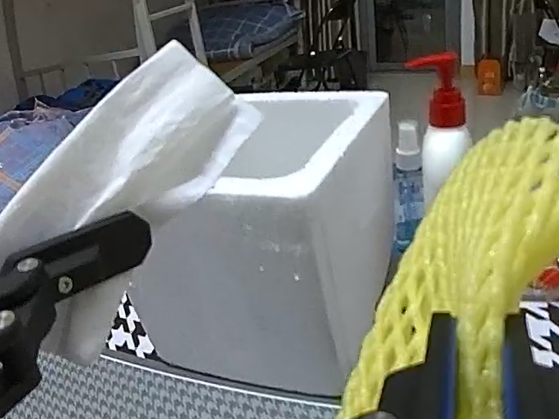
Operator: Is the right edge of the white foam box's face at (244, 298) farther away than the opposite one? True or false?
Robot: False.
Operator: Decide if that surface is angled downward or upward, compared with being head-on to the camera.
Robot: Down.
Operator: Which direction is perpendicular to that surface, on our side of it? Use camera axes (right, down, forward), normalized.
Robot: [-0.39, 0.50, -0.77]
